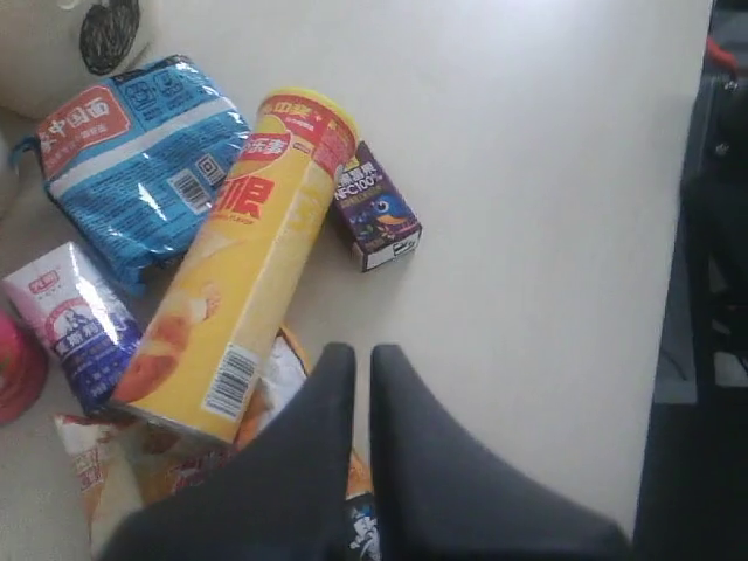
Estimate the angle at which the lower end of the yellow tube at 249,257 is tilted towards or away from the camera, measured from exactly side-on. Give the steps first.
Ends: lower 169,429; upper 322,96
Axis, upper to lower (right, down, forward): (-0.32, 0.89, -0.34)
Result: Towards by 19°.

